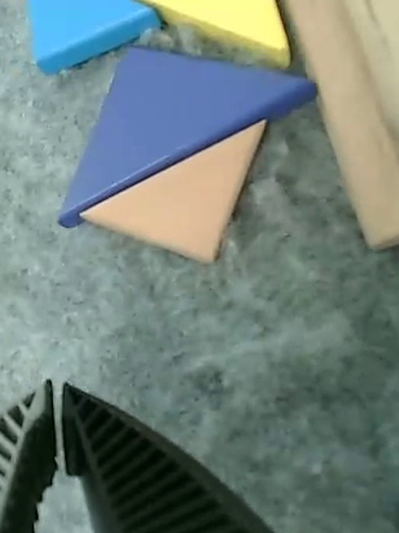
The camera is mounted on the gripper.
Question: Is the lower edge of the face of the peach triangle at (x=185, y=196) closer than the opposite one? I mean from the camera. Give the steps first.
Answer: Normal (right, down, forward): (-0.19, -0.12, -0.97)
Result: yep

